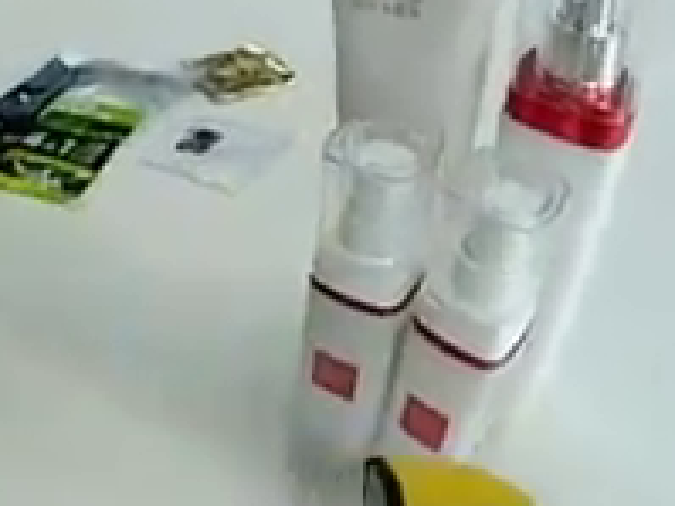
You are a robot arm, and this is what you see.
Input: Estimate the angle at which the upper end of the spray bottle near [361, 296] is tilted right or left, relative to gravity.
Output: 3° right
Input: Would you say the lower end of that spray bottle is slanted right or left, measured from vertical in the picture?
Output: Left
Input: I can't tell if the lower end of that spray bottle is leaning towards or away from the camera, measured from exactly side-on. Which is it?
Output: Away
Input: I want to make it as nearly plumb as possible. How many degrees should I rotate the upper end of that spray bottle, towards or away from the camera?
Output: Turn it 5° towards the camera
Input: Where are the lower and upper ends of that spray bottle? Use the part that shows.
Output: [315, 463] and [393, 127]
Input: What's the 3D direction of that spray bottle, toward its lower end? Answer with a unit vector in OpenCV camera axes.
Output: [-0.14, 0.81, 0.57]
